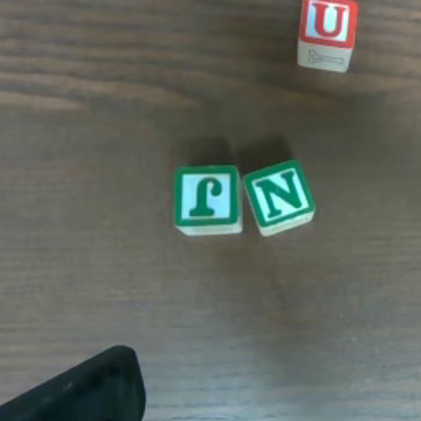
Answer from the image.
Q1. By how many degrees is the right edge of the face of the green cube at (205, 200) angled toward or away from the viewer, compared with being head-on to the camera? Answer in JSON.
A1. {"direction": "toward", "degrees": 8}

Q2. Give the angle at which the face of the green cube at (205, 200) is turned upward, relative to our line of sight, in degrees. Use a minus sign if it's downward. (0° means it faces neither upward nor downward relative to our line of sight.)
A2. 10

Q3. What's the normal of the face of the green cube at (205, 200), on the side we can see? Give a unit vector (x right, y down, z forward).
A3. (-0.12, -0.15, -0.98)

